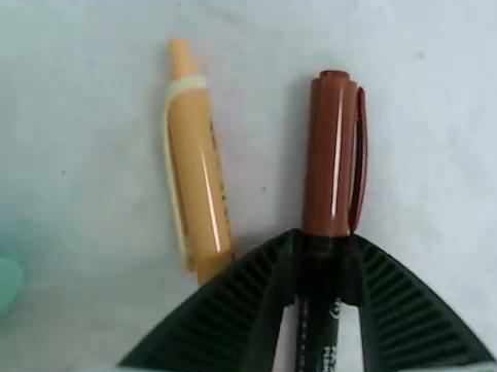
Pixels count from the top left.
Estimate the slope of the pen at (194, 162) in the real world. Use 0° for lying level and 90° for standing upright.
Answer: 0 deg
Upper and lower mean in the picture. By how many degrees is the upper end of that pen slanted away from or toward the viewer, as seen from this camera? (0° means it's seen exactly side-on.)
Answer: 1 deg toward the viewer
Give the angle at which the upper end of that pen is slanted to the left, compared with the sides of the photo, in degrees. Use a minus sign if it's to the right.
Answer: 6
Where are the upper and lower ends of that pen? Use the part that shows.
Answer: (180, 39) and (207, 283)
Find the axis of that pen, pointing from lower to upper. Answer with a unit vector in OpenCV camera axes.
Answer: [-0.10, -0.99, -0.07]
